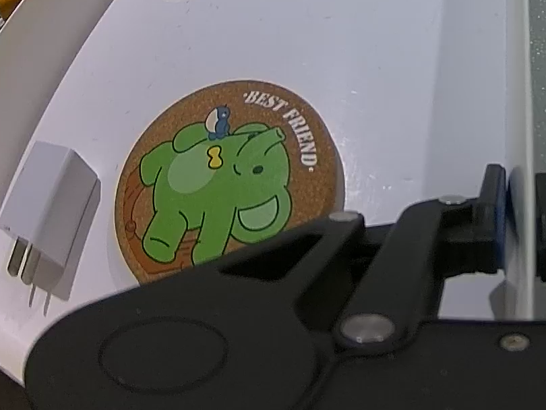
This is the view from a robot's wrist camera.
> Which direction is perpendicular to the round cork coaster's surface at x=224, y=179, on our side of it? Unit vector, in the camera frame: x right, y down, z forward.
(-0.37, -0.45, -0.81)
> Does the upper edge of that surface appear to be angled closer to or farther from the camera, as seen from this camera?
farther from the camera
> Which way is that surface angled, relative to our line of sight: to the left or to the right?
to the left
